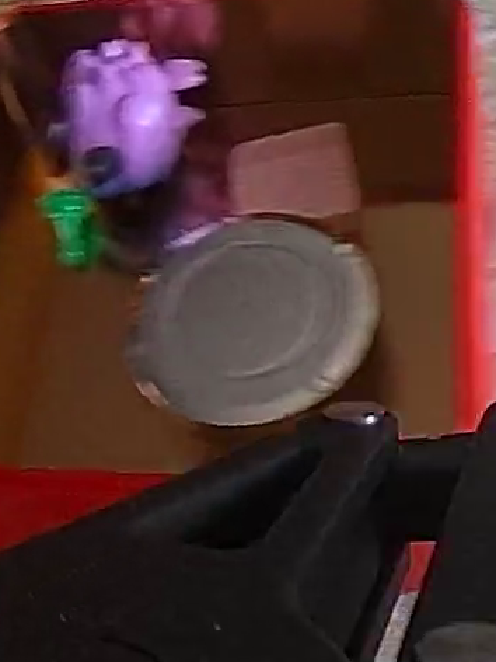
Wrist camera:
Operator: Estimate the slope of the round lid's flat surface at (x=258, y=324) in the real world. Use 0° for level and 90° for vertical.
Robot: 1 degree
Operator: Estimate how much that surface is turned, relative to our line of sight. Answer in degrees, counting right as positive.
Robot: -17
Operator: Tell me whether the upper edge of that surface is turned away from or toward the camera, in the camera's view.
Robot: away from the camera
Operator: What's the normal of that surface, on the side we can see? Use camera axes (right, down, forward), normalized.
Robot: [-0.25, -0.56, -0.79]
